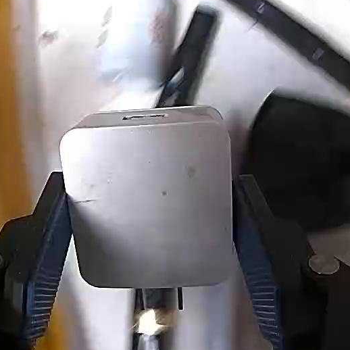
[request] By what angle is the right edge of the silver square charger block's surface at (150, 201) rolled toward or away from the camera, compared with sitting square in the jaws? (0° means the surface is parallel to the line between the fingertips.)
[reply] Toward the camera by 5 deg.
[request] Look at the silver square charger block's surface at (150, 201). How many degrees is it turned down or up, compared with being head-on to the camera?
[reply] Down by 21 deg.
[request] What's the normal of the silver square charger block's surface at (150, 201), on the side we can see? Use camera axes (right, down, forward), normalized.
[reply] x=-0.03, y=0.30, z=-0.95
